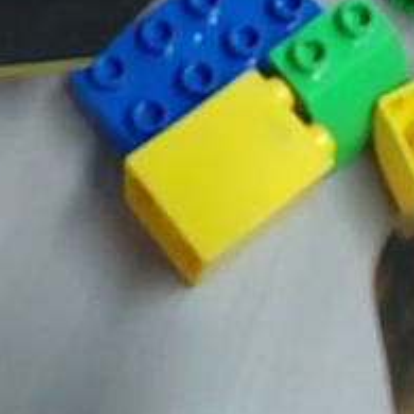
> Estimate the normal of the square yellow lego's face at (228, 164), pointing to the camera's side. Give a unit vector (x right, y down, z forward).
(0.09, -0.27, -0.96)
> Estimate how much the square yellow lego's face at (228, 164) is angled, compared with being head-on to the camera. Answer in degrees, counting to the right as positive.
6
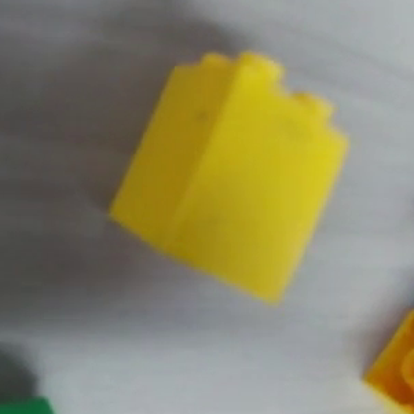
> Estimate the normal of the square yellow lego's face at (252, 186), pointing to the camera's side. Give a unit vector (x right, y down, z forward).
(0.46, 0.18, -0.87)
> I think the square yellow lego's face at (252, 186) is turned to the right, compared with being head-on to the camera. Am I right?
Yes.
